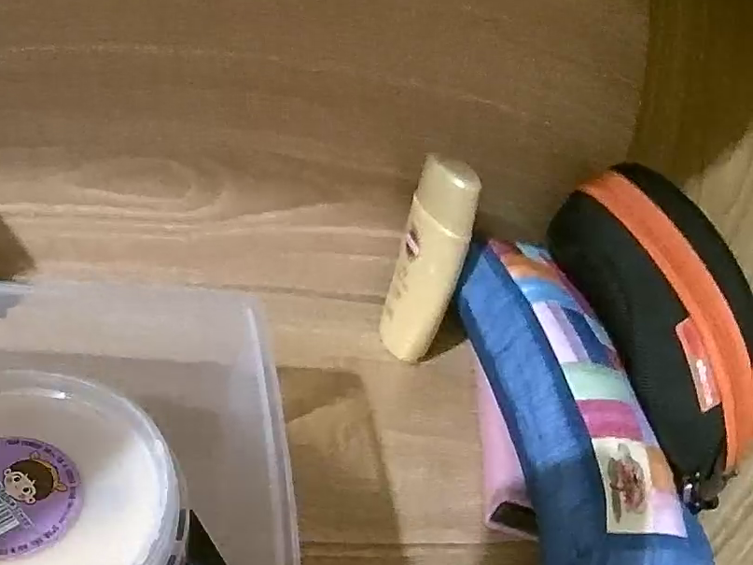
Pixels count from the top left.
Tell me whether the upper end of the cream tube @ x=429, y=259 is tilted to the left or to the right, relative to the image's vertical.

Right

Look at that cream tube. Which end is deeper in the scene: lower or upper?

Lower

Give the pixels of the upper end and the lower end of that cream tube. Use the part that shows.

x=454, y=159 and x=397, y=357

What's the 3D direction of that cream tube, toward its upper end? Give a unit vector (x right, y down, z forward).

[0.26, -0.83, -0.49]

